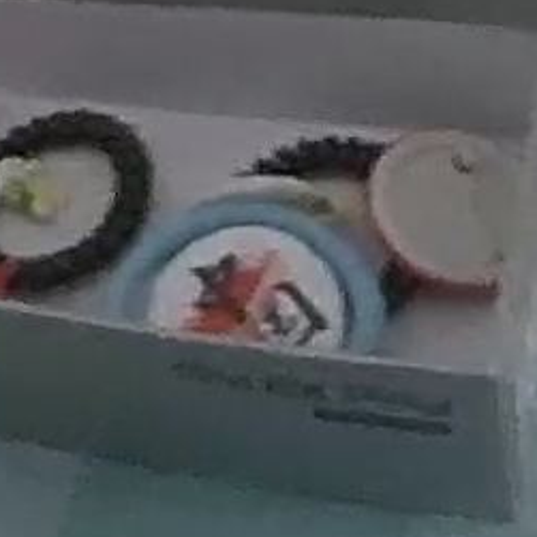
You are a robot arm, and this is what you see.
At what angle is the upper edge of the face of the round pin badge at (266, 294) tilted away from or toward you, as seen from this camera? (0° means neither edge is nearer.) Away by 13 degrees.
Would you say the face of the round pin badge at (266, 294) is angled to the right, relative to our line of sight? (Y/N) N
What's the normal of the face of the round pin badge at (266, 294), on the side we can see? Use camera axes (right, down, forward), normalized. [-0.21, -0.24, -0.95]
